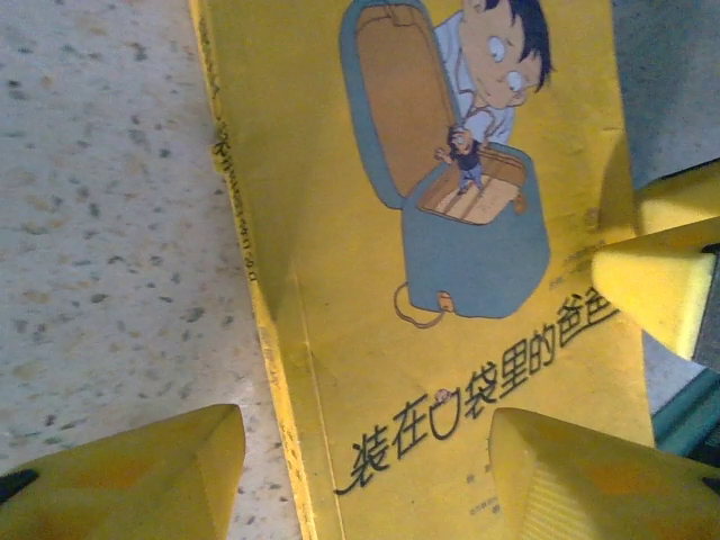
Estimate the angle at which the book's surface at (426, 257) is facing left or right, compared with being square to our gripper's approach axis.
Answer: right by 33 degrees
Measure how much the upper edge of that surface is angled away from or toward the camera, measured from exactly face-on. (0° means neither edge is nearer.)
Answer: toward by 4 degrees
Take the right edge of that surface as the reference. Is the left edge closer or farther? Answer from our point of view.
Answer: closer
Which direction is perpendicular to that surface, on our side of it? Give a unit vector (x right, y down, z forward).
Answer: [0.49, 0.08, -0.87]
